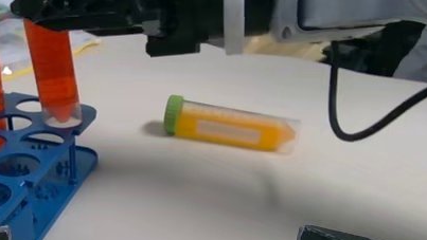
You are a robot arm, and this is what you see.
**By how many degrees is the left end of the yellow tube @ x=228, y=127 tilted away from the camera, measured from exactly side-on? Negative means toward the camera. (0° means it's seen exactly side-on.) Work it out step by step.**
Ends: left x=165, y=114; right x=294, y=140
Axis, right to left (right, down, forward): [-0.98, -0.21, 0.04]
Result: 0

